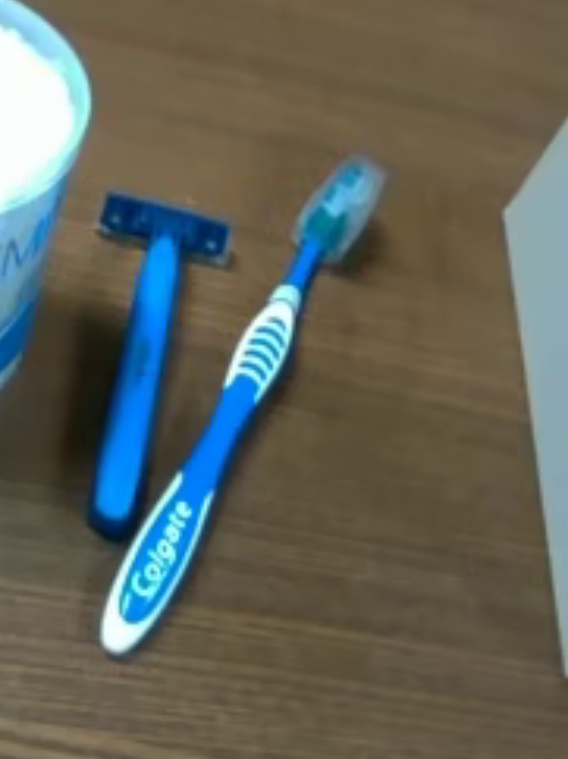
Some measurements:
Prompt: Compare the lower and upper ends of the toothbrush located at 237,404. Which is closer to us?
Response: Lower.

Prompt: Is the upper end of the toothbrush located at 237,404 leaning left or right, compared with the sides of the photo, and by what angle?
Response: Right by 27 degrees.

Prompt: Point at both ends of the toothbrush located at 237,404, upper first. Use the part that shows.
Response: 361,158 and 111,653

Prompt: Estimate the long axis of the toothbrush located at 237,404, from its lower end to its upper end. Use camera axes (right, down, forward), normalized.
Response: [0.32, -0.67, 0.67]

